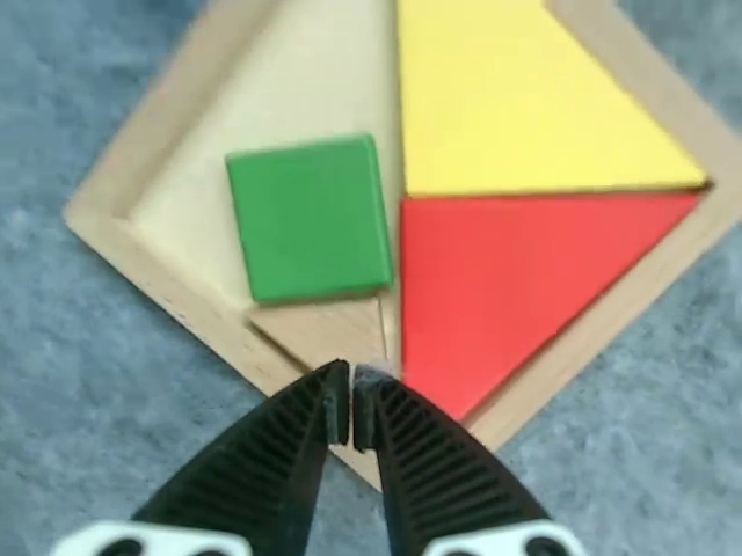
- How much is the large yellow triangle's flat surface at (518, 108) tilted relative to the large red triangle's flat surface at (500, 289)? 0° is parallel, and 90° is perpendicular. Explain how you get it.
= Normal (right, down, forward): (-0.07, 0.20, -0.98)
Other normal: (-0.07, 0.21, -0.98)
Result: 1°
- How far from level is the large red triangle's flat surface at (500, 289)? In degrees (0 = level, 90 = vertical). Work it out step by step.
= Normal (right, down, forward): (-0.07, 0.21, -0.98)
Up: (-0.15, 0.19, -0.97)
Result: 4°
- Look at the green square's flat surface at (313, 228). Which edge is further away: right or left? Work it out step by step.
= Normal (right, down, forward): (-0.09, 0.19, -0.98)
Result: Left
